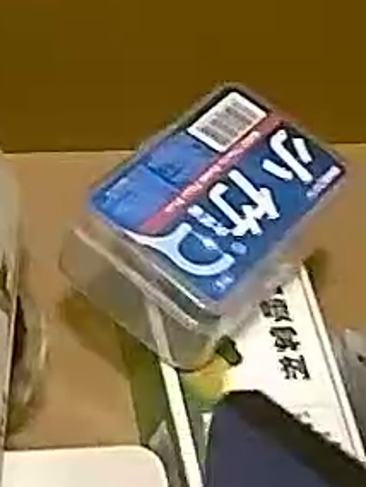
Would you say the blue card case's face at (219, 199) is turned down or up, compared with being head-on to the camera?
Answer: up
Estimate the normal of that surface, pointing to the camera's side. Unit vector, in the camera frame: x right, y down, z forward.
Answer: x=0.27, y=-0.60, z=-0.75
